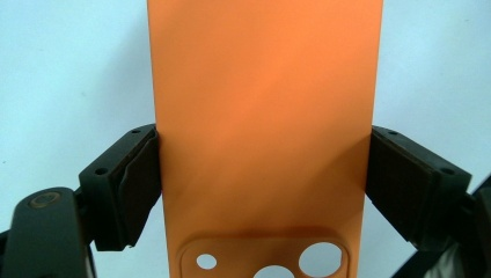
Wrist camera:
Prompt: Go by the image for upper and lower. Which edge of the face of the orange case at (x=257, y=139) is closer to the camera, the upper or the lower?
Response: upper

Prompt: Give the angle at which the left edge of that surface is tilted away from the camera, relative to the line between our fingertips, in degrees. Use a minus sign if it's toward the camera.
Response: 0

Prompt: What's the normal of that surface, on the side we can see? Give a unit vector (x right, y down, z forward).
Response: x=0.01, y=0.20, z=-0.98

